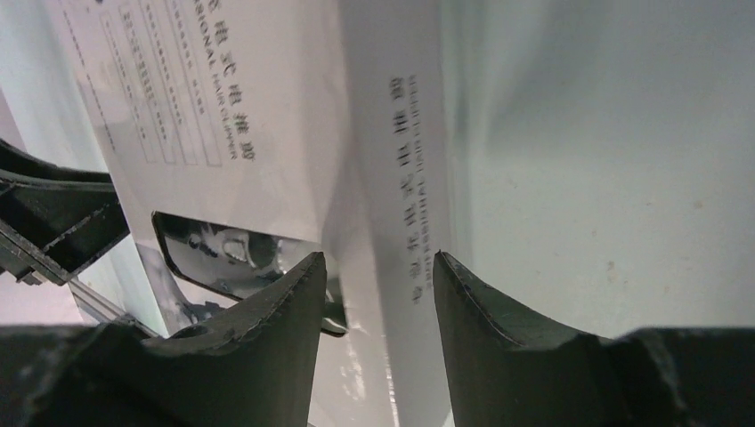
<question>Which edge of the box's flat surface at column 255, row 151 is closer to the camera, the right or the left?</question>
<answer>the right edge</answer>
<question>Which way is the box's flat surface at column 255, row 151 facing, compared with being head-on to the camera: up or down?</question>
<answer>down</answer>
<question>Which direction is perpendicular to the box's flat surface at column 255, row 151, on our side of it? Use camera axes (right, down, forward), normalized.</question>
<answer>(-0.57, 0.34, -0.75)</answer>
